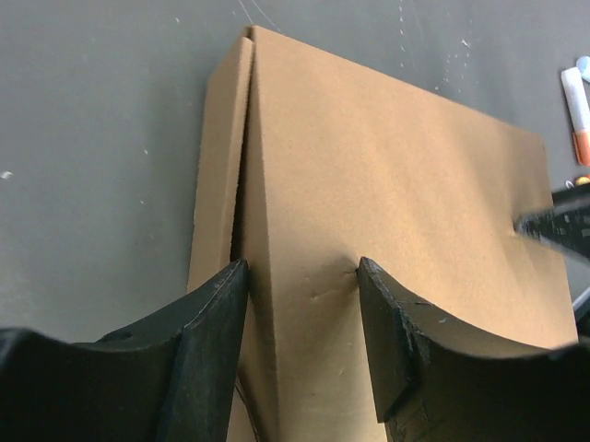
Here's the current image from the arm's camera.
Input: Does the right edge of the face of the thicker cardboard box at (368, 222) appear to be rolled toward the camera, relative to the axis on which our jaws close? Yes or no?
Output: no
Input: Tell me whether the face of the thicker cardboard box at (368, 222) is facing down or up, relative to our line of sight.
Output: up
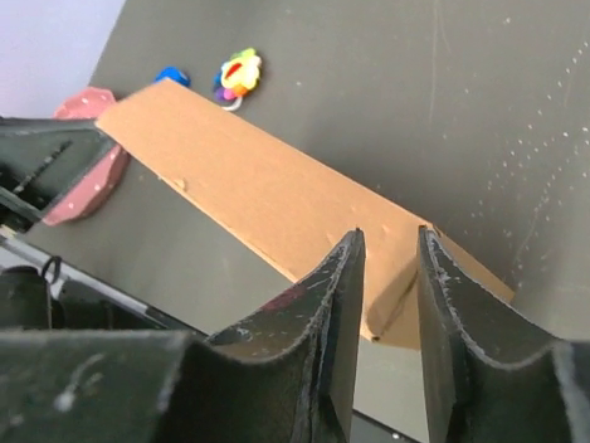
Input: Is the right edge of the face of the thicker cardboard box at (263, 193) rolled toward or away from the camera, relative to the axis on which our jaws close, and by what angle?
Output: toward the camera by 7 degrees
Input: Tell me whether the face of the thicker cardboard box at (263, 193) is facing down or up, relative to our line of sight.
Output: up
